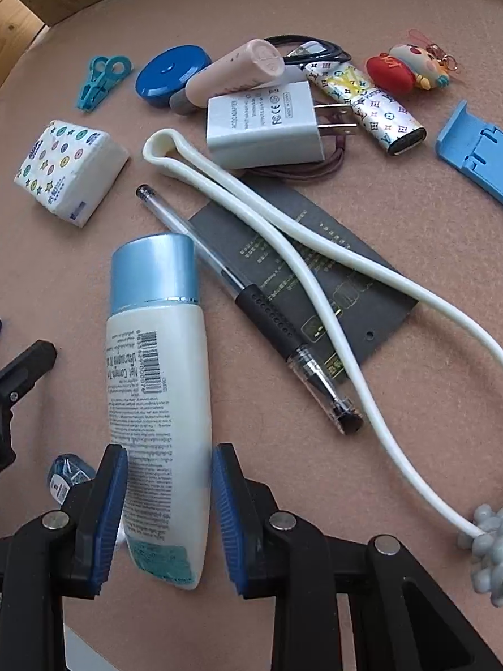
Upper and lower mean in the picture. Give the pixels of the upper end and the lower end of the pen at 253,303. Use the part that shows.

139,186 and 356,430

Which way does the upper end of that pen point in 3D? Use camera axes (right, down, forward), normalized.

(-0.60, -0.72, 0.36)

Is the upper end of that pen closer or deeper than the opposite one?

deeper

